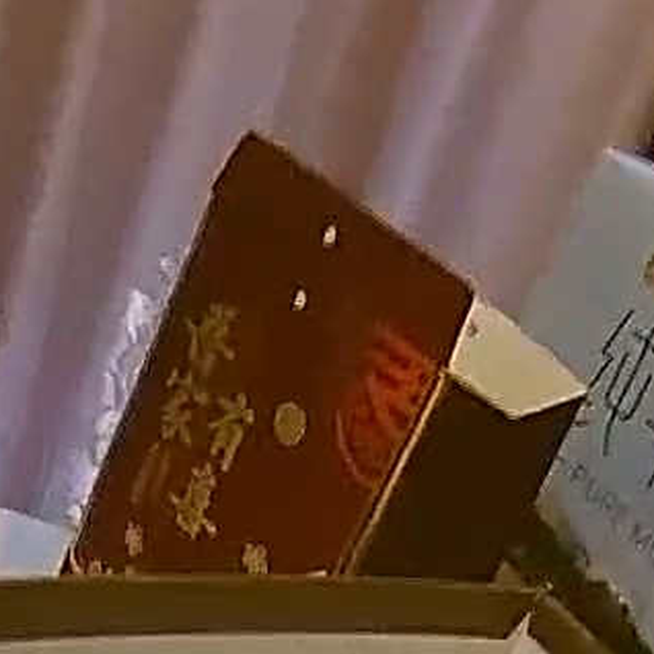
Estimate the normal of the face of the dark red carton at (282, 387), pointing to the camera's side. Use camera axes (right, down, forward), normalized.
(-0.71, -0.11, -0.70)
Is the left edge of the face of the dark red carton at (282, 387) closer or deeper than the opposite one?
deeper
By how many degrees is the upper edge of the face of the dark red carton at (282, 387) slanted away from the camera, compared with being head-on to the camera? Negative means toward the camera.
7
